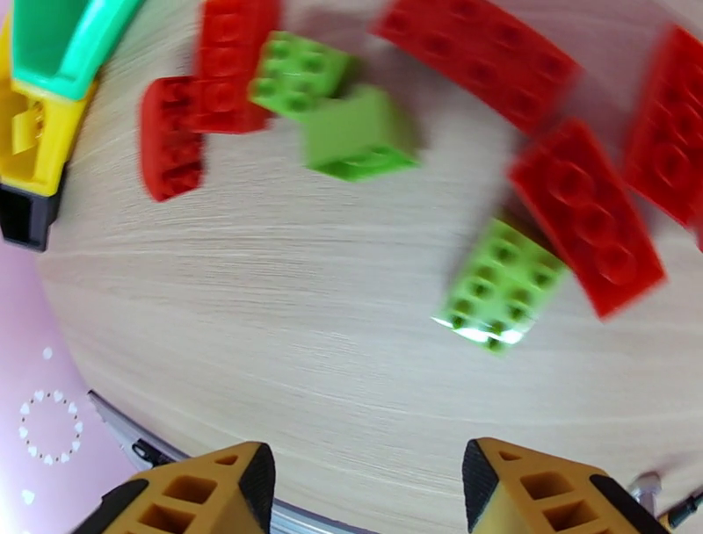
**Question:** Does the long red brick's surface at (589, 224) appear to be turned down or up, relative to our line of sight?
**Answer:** Down.

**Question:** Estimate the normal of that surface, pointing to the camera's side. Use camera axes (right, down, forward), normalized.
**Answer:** (-0.45, 0.38, -0.81)

